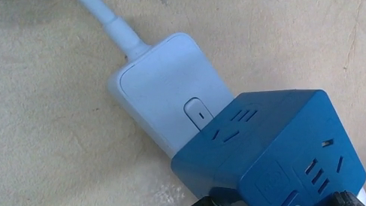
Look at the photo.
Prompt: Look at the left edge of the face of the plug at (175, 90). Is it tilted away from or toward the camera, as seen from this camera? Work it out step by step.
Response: Normal (right, down, forward): [0.33, -0.04, -0.94]
Result: toward the camera

